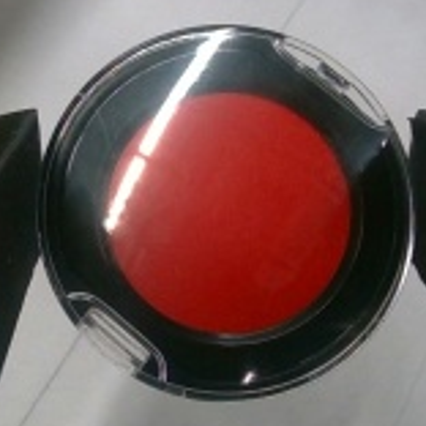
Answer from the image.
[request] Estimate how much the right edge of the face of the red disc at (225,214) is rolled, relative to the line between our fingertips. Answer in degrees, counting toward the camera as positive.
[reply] -1
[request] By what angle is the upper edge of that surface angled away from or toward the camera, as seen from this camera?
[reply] 8° away
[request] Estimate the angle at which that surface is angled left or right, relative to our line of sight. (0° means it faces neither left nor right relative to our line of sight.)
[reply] 5° right
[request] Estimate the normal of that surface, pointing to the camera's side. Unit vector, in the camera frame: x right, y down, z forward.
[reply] [0.07, -0.13, -0.99]
